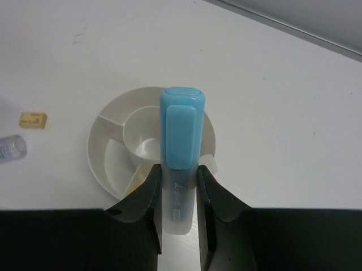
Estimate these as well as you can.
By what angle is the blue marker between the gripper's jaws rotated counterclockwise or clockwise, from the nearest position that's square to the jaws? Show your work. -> Ends: upper (181, 87); lower (178, 233)
Axis, lower to upper (right, down, forward): [0.02, -0.84, -0.54]
Fingers: [0.00, -0.75, 0.67]
Result: Clockwise by 2 deg
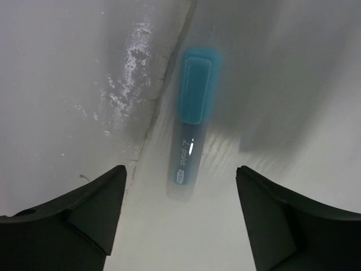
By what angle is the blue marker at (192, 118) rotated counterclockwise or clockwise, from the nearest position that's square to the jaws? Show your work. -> Ends: upper (205, 48); lower (180, 186)
Axis, lower to upper (right, down, forward): [0.13, -0.84, -0.53]
Fingers: [0.00, -0.75, 0.67]
Result: Clockwise by 8 deg
